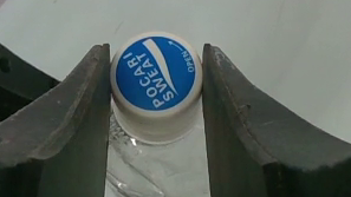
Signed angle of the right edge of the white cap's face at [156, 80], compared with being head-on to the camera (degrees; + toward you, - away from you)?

0

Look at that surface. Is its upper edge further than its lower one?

yep

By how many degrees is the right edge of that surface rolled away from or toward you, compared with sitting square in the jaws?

away by 1°

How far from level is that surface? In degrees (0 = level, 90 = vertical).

29°

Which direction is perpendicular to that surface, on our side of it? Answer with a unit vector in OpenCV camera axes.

(0.04, -0.23, -0.97)

